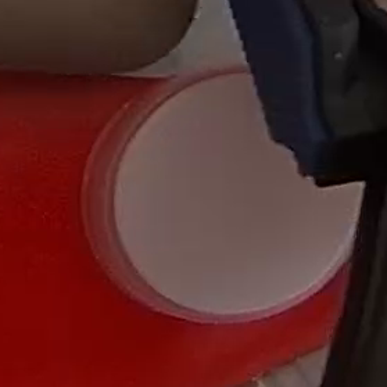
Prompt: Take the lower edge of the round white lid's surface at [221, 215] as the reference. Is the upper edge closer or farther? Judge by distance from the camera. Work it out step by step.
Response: Normal (right, down, forward): [0.28, 0.11, -0.95]
Result: closer

